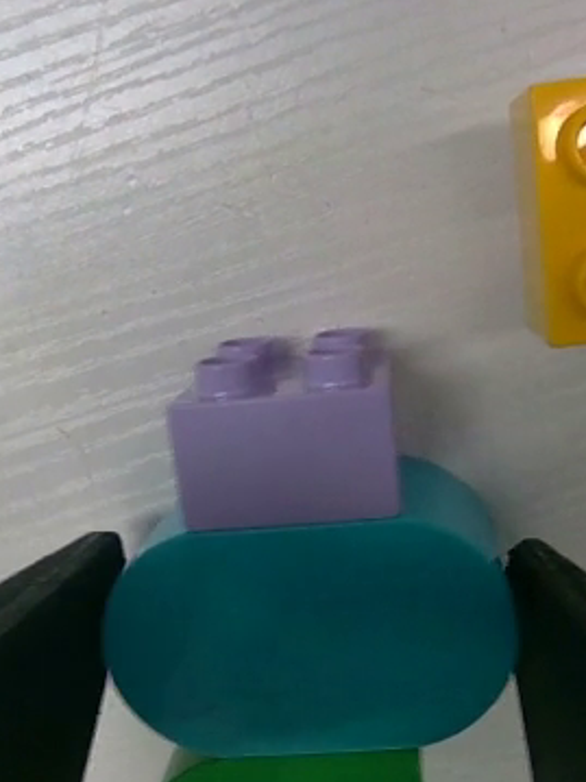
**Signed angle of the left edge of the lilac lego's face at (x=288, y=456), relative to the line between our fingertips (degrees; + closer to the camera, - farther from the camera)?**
-4

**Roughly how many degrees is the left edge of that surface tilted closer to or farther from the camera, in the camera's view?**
farther by 8°

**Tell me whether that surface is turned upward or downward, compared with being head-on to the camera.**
down

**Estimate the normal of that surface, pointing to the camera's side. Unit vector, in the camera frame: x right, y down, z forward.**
[-0.12, 0.21, -0.97]

